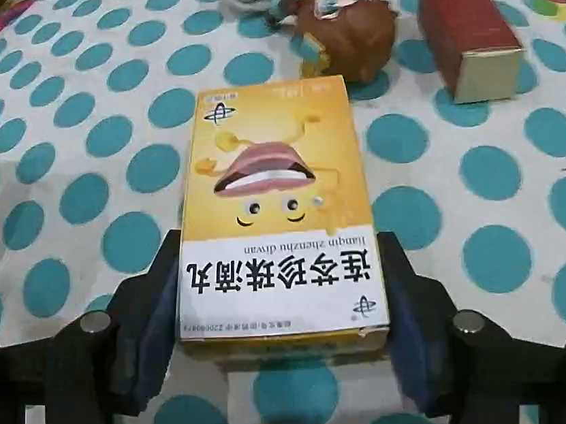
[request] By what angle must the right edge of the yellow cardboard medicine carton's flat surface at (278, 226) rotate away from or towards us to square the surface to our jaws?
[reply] turn it 7 degrees away from us
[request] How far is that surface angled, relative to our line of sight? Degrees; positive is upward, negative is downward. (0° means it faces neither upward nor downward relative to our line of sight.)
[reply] 27
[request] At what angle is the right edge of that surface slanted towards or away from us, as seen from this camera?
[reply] 7 degrees towards
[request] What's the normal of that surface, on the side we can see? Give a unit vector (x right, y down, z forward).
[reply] (-0.11, -0.48, -0.87)
